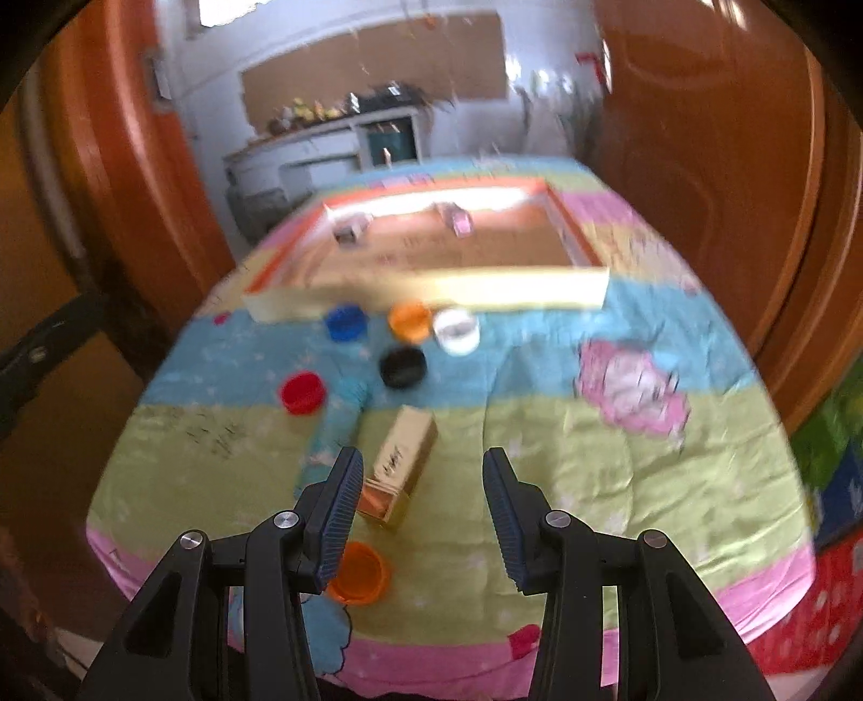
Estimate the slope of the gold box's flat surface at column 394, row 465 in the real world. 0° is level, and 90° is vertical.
1°.
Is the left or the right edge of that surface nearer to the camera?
The right edge.
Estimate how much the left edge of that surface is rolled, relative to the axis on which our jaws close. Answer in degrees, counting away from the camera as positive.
7
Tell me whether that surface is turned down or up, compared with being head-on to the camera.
Up.
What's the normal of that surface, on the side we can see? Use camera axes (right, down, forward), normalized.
(-0.10, -0.70, -0.70)
